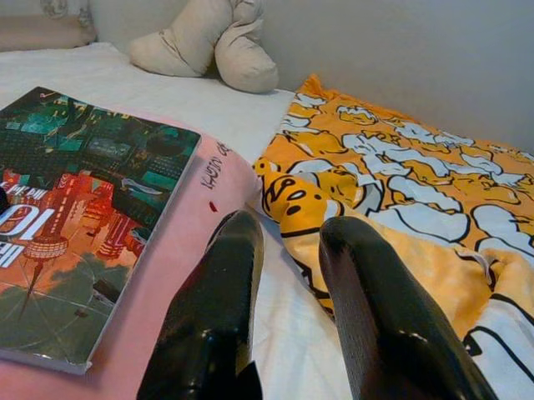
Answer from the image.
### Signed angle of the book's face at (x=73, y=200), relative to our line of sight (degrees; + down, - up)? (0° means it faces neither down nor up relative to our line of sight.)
-48

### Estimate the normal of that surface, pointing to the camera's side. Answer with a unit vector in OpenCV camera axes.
[0.28, -0.74, -0.61]

